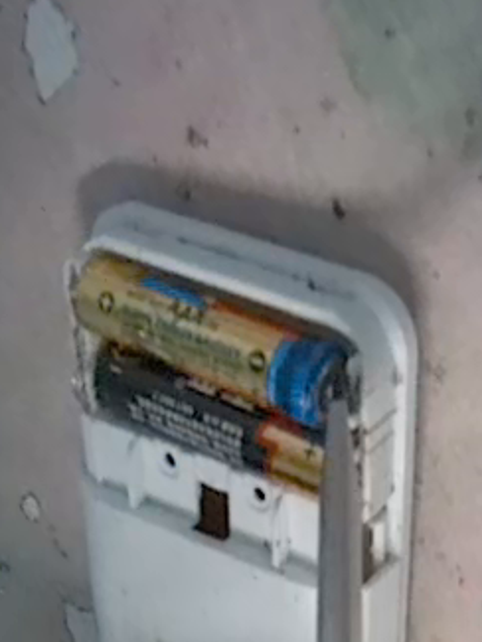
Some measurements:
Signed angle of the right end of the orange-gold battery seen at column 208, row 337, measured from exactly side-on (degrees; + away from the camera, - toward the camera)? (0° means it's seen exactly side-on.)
-28

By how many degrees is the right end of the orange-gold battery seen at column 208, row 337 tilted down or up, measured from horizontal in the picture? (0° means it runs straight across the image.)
23 deg down

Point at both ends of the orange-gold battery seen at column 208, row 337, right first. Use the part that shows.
column 337, row 393 and column 75, row 280

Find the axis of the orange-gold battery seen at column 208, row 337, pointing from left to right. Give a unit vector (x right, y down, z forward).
[0.84, 0.31, -0.45]

